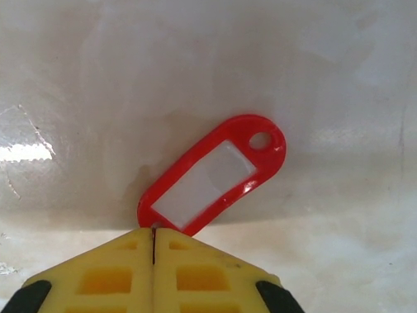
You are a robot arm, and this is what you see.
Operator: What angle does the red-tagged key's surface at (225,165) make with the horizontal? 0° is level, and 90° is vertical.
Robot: 1°
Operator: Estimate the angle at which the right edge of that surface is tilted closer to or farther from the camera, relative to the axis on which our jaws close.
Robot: Farther from the camera by 3°
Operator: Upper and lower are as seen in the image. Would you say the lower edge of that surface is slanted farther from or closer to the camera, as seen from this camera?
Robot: Farther from the camera
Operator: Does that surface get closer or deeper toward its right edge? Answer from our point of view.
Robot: Deeper
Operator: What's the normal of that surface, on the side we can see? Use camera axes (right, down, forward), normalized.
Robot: x=0.21, y=0.49, z=-0.85
